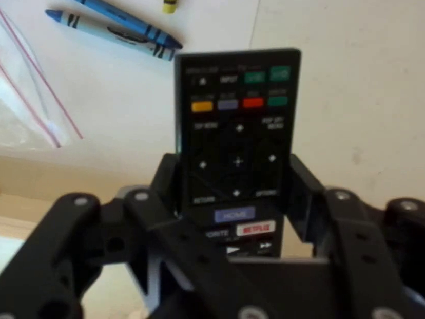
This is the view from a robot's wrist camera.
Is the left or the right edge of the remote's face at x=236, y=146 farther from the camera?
Right.
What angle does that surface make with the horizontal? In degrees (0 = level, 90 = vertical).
20°.
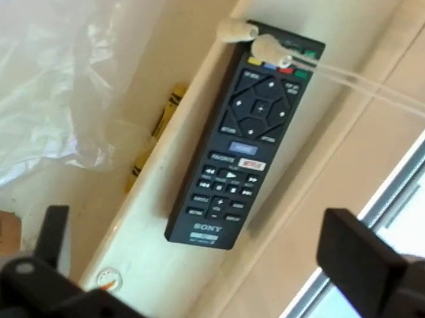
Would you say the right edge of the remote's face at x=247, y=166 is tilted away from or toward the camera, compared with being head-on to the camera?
Away.
